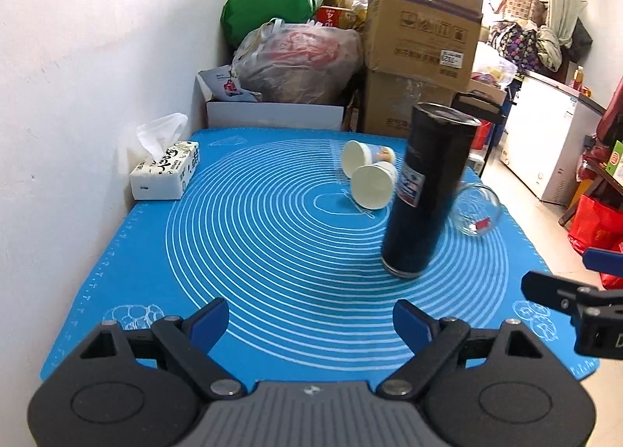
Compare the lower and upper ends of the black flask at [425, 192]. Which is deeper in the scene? the lower end
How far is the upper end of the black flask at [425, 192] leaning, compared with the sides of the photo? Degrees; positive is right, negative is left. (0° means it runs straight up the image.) 15
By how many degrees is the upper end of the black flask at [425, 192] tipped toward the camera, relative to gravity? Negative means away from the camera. -1
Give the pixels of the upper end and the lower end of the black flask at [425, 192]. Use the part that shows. [445, 106] and [399, 277]
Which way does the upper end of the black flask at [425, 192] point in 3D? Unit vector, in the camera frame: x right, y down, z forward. x=0.04, y=-0.81, z=-0.58
